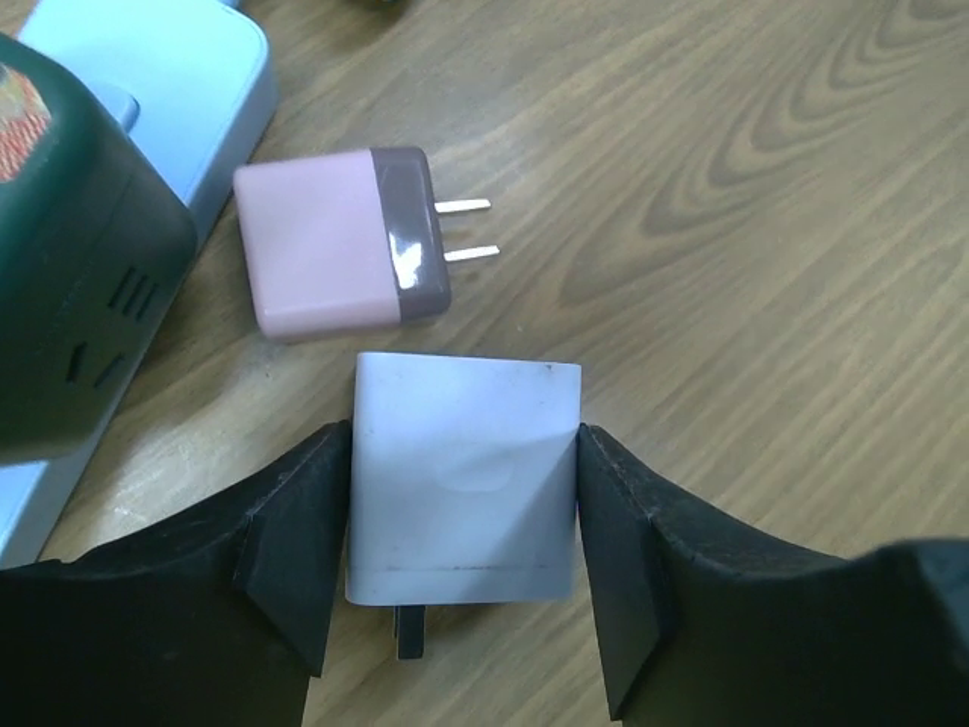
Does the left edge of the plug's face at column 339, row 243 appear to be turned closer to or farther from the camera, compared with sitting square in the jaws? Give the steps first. Normal (right, down, forward): x=0.17, y=-0.04, z=-0.98
Line between the fingertips: x=1.00, y=-0.01, z=-0.01
Result: closer
